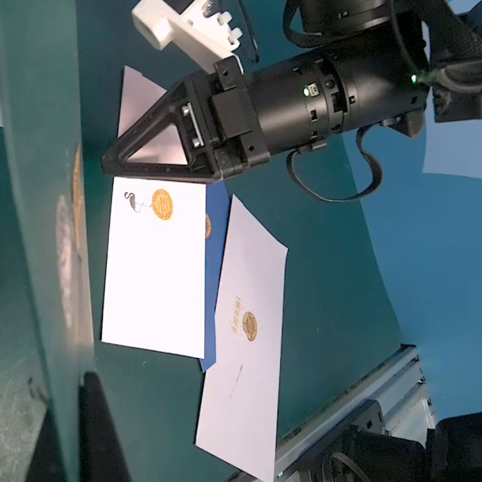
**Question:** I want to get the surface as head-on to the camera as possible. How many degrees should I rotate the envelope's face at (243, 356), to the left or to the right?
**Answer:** Turn it 58 degrees left.

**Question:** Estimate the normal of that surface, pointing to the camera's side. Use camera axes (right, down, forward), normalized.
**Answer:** x=0.85, y=-0.11, z=-0.52

